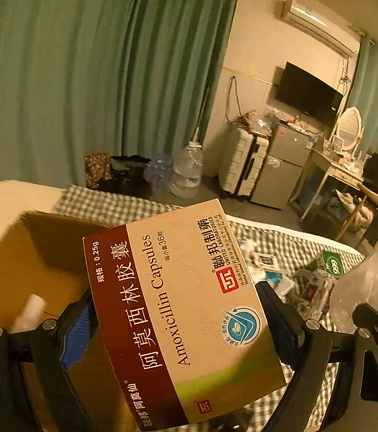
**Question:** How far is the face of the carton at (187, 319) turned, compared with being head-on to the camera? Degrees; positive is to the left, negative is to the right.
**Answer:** -1

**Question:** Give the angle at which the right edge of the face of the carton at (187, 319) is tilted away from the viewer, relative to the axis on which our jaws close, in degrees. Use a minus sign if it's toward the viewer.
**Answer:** -2

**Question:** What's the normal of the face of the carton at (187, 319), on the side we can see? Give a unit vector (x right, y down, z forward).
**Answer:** x=0.02, y=-0.47, z=-0.88

